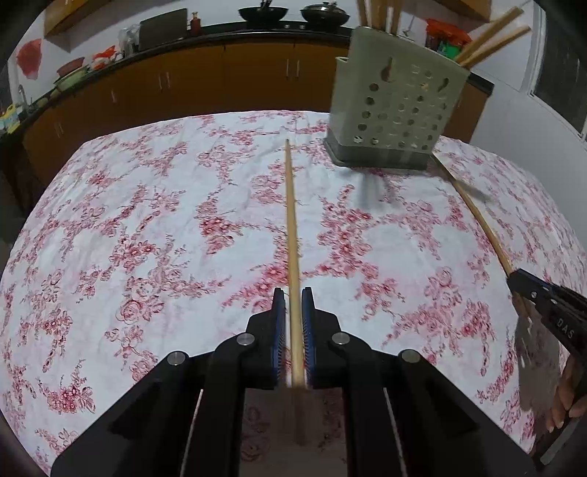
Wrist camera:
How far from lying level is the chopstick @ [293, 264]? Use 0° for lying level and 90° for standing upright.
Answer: 1°
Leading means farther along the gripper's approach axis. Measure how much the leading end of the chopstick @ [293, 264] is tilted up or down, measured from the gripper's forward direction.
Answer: 37° up
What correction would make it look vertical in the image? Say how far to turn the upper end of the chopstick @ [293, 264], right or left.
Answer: Turn it 3° right
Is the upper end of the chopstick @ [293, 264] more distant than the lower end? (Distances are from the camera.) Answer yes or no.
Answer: Yes
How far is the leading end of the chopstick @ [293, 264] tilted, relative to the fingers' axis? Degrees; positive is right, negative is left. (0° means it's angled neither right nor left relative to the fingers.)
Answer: -2
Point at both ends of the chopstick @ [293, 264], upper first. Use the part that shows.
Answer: [287, 139] and [298, 388]
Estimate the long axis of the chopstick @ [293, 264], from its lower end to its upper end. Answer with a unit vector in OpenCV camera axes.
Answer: x=-0.04, y=-0.79, z=0.62
